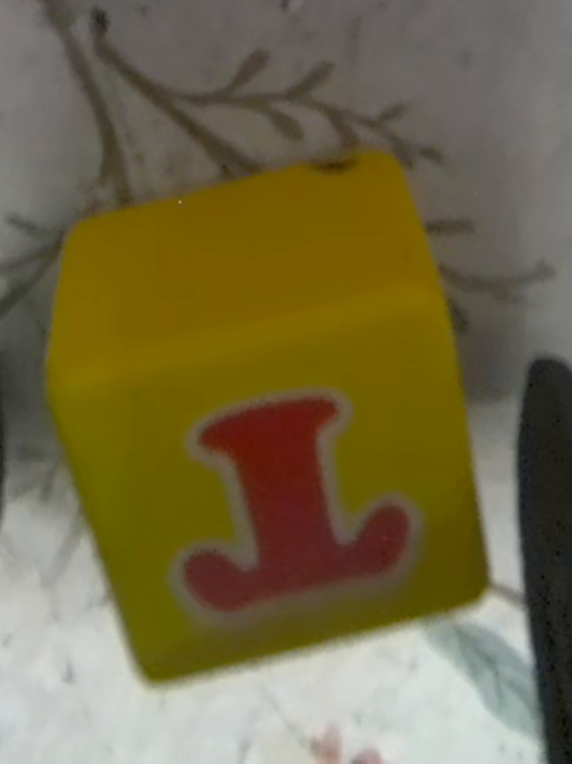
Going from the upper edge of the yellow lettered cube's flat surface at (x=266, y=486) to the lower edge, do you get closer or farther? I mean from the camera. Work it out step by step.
Normal (right, down, forward): x=0.10, y=0.65, z=-0.76
Result: Farther.
